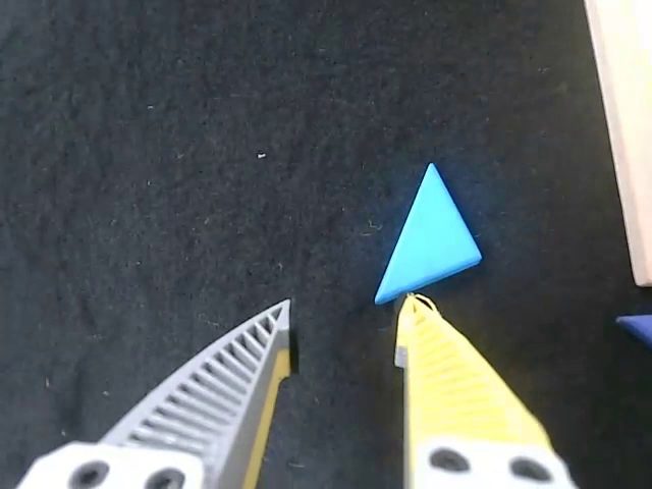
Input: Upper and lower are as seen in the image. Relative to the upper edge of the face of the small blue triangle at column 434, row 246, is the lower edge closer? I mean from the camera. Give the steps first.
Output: Normal (right, down, forward): x=-0.23, y=-0.20, z=-0.95
Result: yep
